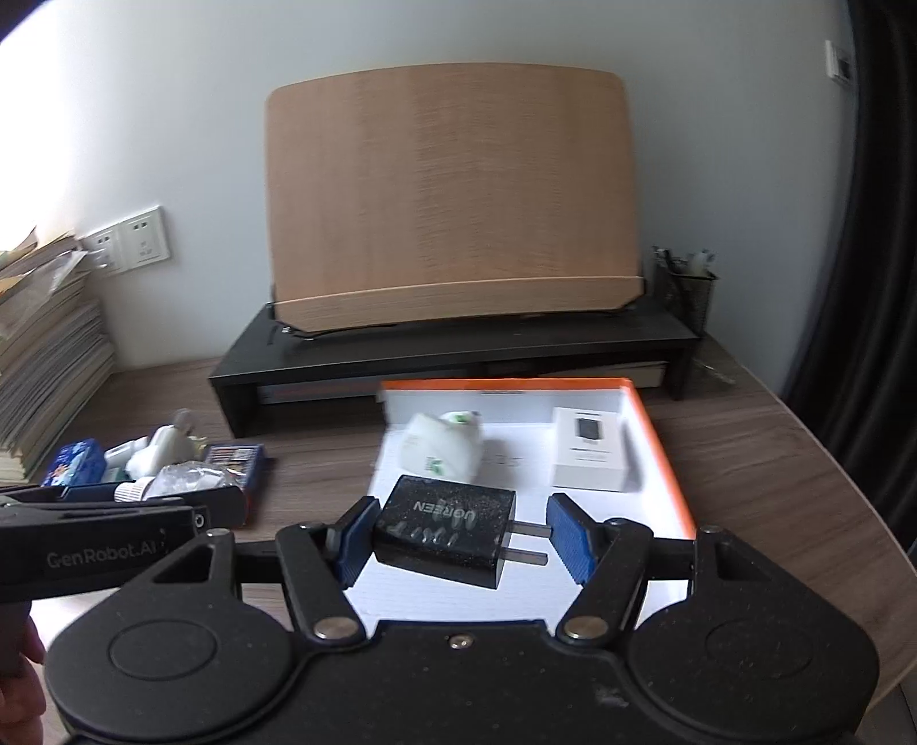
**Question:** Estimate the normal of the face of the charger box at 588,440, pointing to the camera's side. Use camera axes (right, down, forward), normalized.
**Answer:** x=-0.05, y=-0.84, z=-0.54

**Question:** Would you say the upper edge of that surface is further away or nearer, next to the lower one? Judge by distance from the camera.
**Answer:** Further away

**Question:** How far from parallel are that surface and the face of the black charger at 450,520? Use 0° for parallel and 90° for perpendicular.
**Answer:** 3 degrees

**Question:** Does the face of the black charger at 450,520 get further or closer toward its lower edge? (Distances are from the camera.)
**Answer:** Closer

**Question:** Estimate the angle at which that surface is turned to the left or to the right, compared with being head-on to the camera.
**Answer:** 6 degrees left

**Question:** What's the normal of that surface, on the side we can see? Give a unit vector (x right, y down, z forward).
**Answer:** x=-0.08, y=-0.81, z=-0.58

